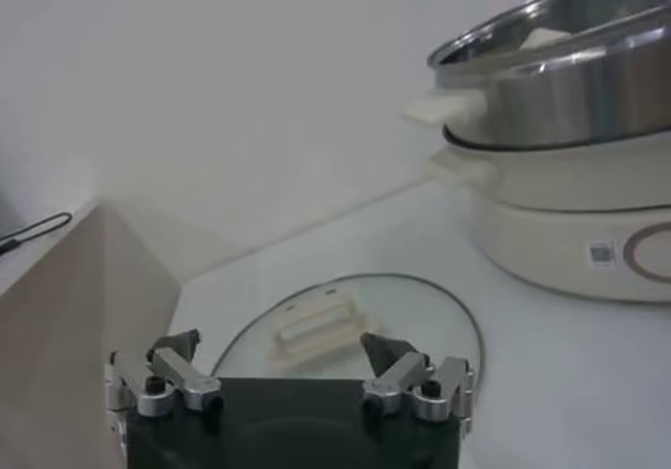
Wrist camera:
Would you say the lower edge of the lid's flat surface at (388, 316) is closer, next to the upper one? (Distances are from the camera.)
yes
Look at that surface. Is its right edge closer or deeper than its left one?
closer
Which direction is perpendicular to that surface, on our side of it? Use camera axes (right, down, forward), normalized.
[-0.31, -0.85, -0.44]
